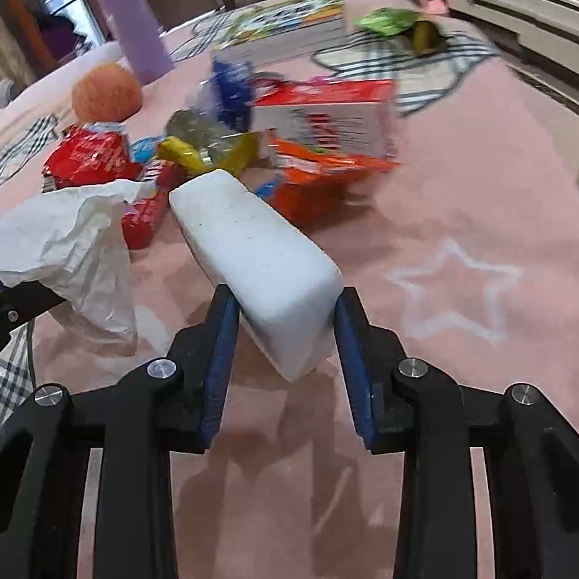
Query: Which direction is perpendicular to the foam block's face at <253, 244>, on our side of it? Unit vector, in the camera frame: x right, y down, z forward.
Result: [-0.10, -0.58, -0.80]
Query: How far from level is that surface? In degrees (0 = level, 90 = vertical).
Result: 11 degrees
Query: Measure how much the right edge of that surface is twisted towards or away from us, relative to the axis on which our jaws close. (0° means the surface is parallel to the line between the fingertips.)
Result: 7 degrees towards
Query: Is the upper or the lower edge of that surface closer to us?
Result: lower
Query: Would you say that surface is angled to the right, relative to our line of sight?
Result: nope
